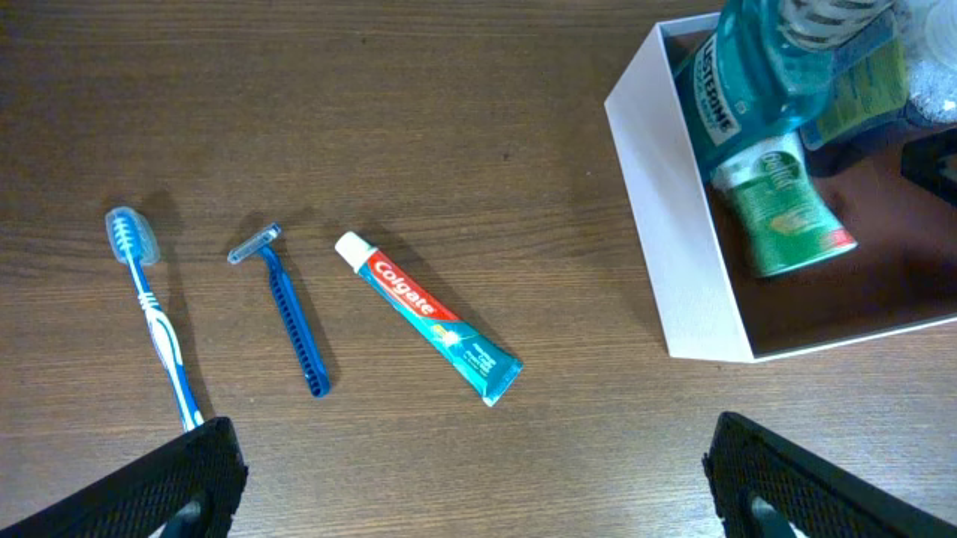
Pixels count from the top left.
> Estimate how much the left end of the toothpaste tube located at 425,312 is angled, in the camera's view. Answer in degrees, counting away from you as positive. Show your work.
Ends: left 342,237; right 508,387
Axis, right to left (right, down, forward): (-0.74, -0.67, -0.04)
Result: -1
